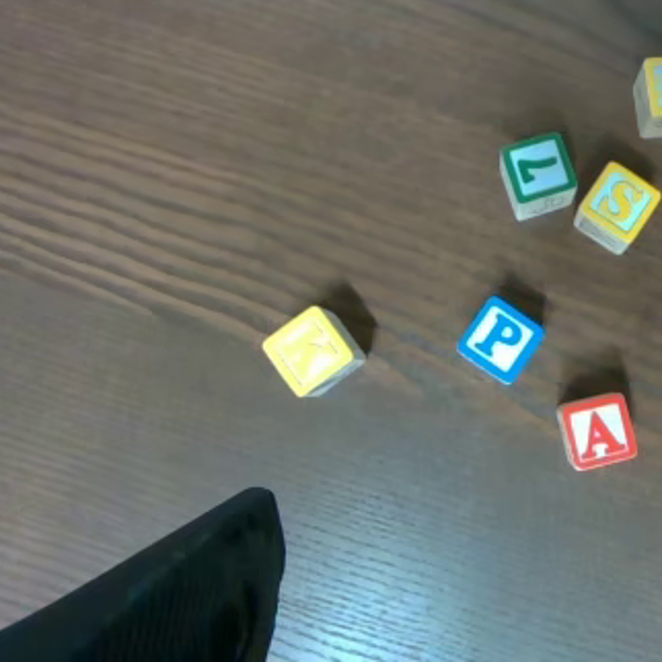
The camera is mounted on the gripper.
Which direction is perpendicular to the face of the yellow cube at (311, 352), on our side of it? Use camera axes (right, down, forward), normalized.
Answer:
(-0.26, -0.08, -0.96)
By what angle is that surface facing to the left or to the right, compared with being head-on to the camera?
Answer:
16° left
